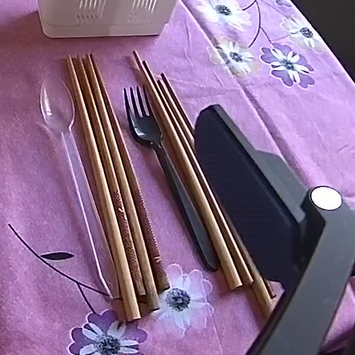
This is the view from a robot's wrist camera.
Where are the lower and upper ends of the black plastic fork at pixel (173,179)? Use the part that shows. (216,270) and (126,88)
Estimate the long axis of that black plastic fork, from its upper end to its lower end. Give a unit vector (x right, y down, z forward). x=0.44, y=0.84, z=-0.30
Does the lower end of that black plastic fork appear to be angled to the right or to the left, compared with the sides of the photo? right
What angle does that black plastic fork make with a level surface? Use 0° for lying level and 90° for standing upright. 2°
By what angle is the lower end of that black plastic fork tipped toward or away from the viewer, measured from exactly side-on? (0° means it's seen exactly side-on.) toward by 19°
